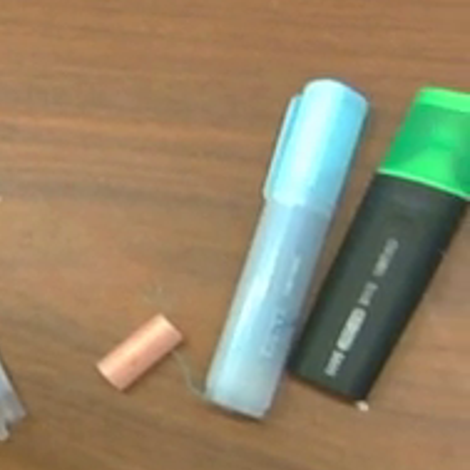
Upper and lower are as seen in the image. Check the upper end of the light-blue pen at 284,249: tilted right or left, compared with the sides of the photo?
right

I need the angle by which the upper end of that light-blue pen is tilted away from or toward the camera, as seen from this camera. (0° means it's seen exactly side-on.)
11 degrees away from the camera

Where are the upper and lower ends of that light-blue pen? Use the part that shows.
336,81 and 233,411

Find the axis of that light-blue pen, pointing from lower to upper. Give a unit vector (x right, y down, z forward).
(0.27, -0.94, 0.19)

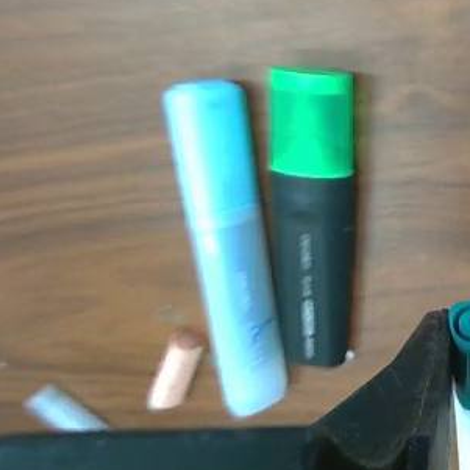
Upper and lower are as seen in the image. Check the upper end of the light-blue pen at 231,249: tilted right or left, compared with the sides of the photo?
left

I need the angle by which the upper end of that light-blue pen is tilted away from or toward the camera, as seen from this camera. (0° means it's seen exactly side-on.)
19 degrees toward the camera

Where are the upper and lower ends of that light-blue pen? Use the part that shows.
204,80 and 259,413

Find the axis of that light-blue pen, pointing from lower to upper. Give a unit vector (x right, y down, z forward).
(-0.14, -0.95, -0.29)

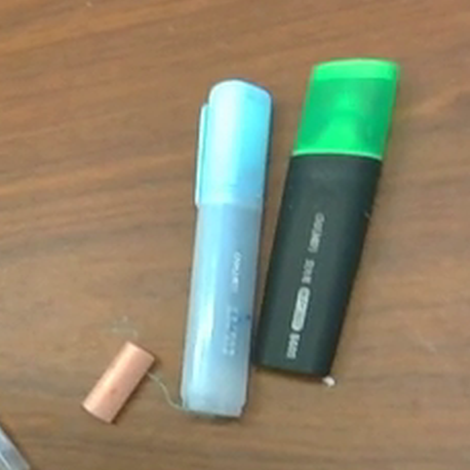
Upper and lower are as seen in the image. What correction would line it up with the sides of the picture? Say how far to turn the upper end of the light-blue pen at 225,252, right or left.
turn it 4 degrees left

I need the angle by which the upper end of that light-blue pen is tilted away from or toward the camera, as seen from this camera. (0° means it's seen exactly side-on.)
14 degrees away from the camera

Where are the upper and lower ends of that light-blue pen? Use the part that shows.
236,80 and 213,416

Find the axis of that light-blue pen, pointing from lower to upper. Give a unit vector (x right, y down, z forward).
(0.03, -0.97, 0.26)

